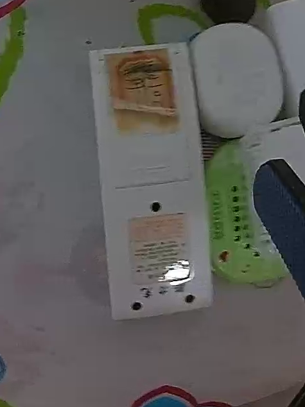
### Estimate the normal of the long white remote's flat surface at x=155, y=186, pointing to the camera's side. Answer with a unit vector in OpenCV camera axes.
x=0.14, y=0.10, z=-0.98

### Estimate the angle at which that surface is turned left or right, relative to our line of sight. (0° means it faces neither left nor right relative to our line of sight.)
9 degrees right

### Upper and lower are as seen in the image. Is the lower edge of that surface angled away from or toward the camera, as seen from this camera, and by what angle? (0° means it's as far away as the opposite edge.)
3 degrees away from the camera

